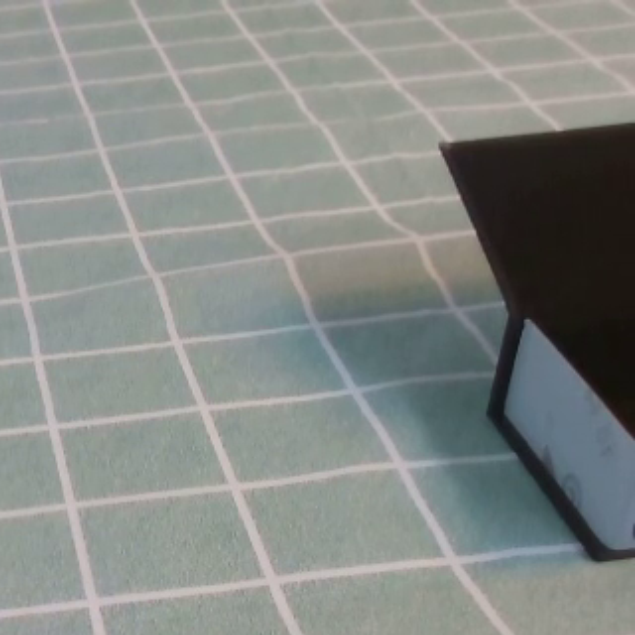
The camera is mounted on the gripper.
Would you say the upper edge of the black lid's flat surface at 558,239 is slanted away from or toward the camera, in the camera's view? away
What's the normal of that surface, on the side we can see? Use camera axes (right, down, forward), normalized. [0.06, -0.66, -0.75]
